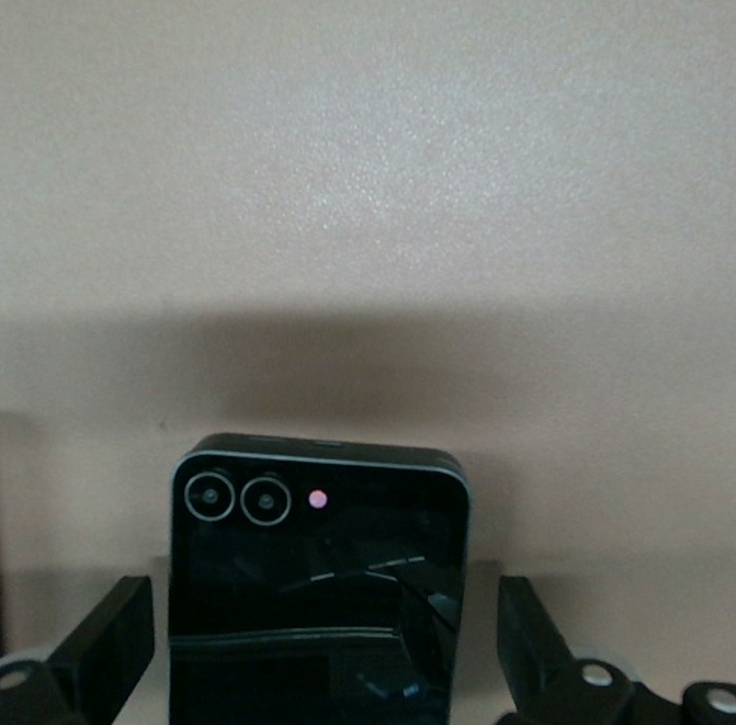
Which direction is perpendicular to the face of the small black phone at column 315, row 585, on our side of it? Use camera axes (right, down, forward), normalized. x=0.00, y=0.12, z=-0.99
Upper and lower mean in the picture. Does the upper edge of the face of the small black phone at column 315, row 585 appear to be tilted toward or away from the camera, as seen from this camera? toward
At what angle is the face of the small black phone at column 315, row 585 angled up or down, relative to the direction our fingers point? 2° down
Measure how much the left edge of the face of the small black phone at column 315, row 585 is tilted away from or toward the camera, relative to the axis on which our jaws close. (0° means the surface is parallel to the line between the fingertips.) 0°
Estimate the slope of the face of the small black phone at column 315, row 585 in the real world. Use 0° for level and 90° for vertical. 3°
